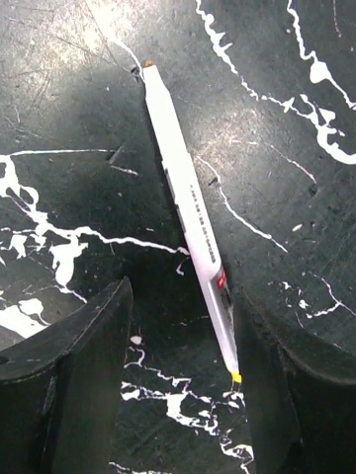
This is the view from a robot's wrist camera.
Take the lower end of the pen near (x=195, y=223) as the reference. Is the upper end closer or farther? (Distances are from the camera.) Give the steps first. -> Ends: upper (x=147, y=61); lower (x=241, y=382)
Axis, lower to upper (right, down, forward): x=-0.28, y=-0.89, z=-0.36
Result: Closer
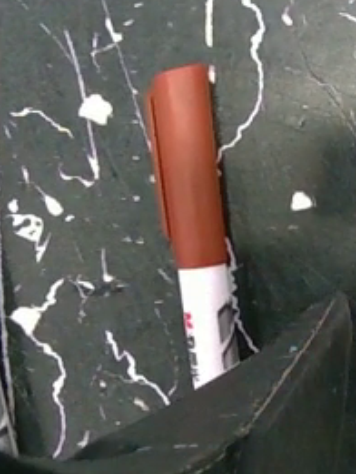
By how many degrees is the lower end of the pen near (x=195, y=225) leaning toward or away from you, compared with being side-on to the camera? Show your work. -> Ends: lower (x=216, y=383); upper (x=175, y=65)
Axis, upper to lower (right, down, forward): x=0.13, y=0.99, z=0.04
Result: Away by 2°
